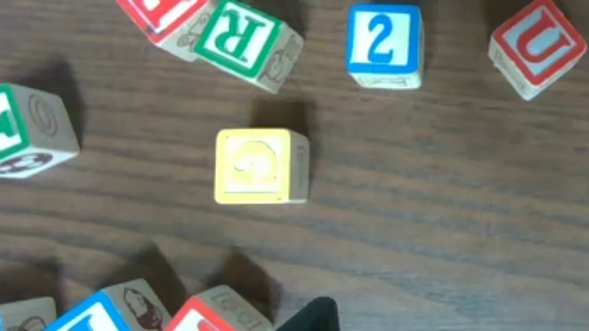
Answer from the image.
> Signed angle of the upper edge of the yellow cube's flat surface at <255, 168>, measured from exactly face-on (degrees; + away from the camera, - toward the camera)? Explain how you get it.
Normal (right, down, forward): x=-0.30, y=-0.04, z=-0.95
Result: 2
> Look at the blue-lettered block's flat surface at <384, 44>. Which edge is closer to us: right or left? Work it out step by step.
Normal (right, down, forward): x=-0.30, y=-0.07, z=-0.95
Result: Right
